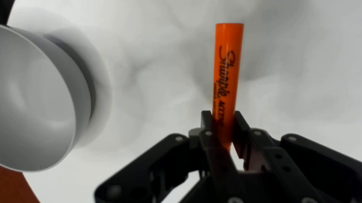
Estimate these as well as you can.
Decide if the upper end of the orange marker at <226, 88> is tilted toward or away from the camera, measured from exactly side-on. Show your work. Ends: upper <230, 23>; lower <222, 150>
Axis, lower to upper (right, down, forward): x=-0.02, y=-0.93, z=-0.37
Result: toward
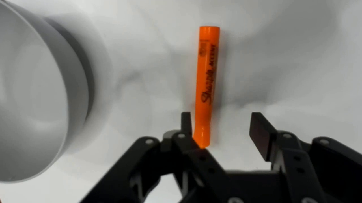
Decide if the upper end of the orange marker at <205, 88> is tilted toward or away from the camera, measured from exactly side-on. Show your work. Ends: upper <209, 26>; lower <201, 148>
Axis, lower to upper (right, down, forward): x=0.04, y=-0.97, z=-0.25
Result: toward
